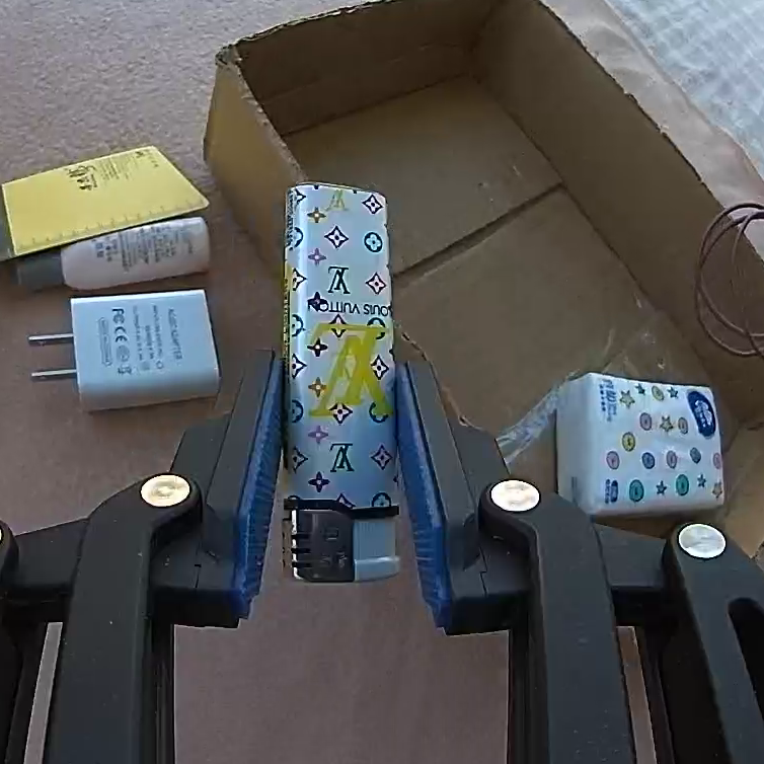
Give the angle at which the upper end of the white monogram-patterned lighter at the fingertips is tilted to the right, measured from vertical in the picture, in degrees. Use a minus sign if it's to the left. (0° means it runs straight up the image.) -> -2
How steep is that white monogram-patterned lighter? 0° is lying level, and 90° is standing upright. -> 3 deg
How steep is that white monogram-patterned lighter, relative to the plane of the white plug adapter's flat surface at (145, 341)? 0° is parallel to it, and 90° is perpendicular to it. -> 3 deg
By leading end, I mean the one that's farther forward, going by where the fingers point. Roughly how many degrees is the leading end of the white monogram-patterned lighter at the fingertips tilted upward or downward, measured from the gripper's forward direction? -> upward by 45 deg
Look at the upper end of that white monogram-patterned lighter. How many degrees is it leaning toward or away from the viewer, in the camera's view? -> away from the viewer by 15 deg
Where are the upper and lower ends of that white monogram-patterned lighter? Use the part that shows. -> (331, 184) and (347, 581)
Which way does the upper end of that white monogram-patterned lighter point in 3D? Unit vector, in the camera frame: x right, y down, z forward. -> [-0.06, -0.97, 0.23]
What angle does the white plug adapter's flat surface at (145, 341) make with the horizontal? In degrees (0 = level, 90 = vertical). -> 2 deg
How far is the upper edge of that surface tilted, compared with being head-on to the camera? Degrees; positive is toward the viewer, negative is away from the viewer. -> -20
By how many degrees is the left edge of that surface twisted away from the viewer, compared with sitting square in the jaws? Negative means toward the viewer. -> -16
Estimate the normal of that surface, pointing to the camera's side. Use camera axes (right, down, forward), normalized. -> [0.35, -0.29, -0.89]
